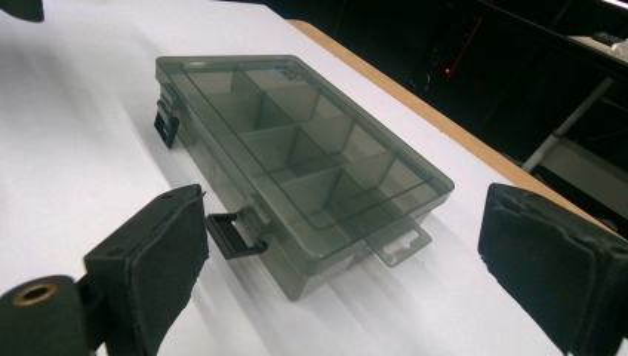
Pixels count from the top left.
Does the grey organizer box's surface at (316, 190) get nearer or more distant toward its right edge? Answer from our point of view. more distant
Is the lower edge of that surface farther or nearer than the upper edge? nearer
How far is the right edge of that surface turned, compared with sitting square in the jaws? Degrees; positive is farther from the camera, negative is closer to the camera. 17
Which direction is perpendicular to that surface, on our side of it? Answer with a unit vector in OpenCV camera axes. x=0.29, y=-0.76, z=-0.58
